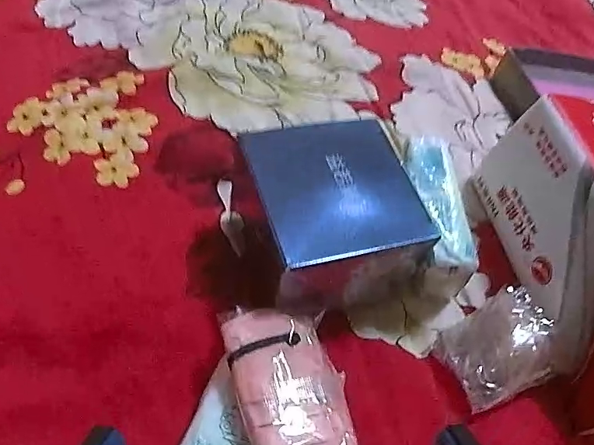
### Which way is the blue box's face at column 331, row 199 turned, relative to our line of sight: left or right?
right

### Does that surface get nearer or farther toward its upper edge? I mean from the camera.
farther

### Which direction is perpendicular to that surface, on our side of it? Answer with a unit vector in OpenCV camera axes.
x=0.17, y=-0.53, z=-0.83

